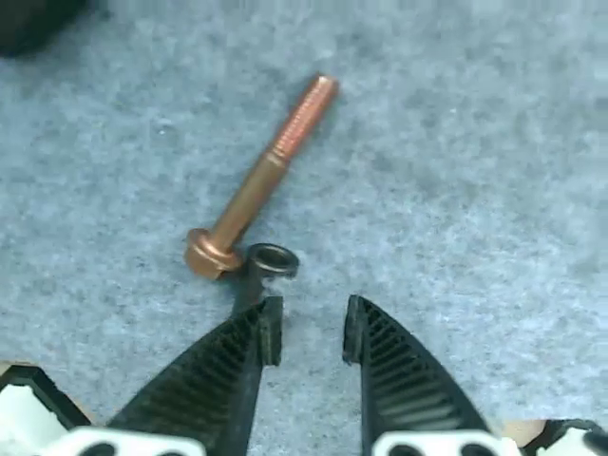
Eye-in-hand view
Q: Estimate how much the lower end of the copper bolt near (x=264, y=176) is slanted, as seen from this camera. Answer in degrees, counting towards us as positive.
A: -12
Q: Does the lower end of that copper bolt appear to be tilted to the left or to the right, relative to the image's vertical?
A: left
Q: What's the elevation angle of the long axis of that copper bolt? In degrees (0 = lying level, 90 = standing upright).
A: 5°
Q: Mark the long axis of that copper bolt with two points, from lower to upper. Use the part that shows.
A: (x=199, y=274) and (x=331, y=76)
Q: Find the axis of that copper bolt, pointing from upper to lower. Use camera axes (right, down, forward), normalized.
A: (-0.57, 0.79, 0.24)
